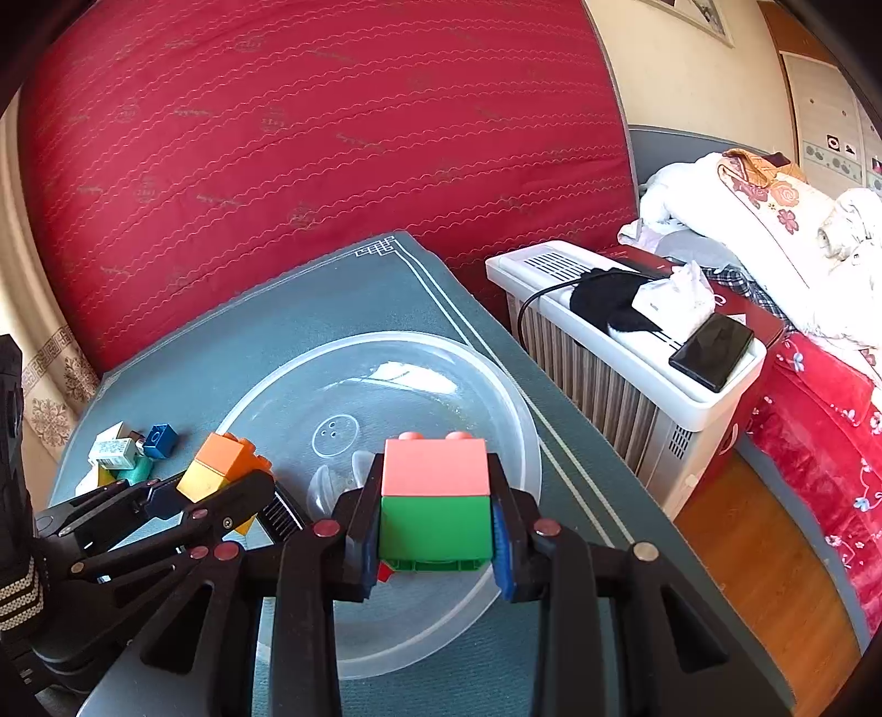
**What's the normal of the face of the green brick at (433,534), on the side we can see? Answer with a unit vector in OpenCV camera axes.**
[-0.05, -0.52, -0.85]

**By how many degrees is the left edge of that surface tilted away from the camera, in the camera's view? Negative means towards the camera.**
4

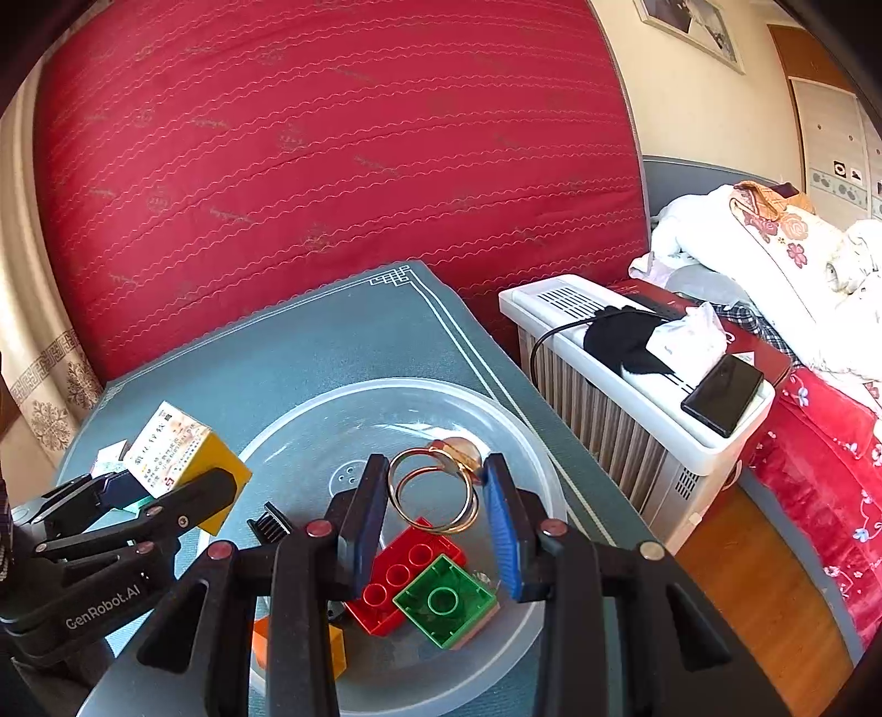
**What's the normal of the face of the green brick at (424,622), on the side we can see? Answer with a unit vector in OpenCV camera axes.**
[-0.11, -0.78, -0.61]

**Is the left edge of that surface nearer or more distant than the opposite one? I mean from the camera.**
more distant

